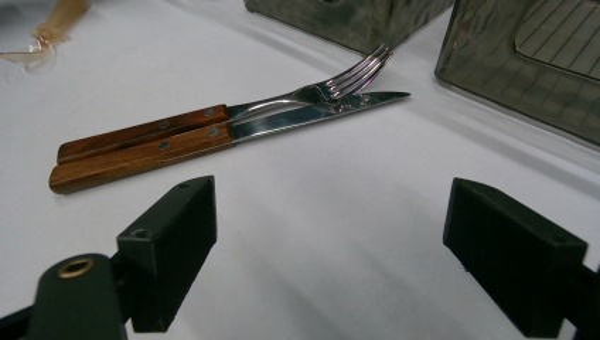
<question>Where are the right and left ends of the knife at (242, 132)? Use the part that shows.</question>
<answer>(407, 89) and (48, 182)</answer>
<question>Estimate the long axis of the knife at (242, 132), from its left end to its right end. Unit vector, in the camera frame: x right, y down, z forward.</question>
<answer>[0.95, -0.27, 0.16]</answer>
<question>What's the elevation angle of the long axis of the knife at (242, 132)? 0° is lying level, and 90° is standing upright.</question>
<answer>2 deg.</answer>
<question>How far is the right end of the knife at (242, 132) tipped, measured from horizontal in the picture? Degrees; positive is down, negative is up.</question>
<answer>-15</answer>
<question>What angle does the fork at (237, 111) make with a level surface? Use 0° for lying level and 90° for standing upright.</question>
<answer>3 deg.</answer>
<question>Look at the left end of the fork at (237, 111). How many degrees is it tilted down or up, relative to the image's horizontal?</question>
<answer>Down by 13 deg.</answer>
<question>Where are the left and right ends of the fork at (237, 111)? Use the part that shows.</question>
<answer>(54, 155) and (395, 73)</answer>
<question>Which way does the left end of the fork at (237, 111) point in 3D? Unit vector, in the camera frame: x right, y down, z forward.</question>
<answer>[-0.95, 0.26, -0.17]</answer>
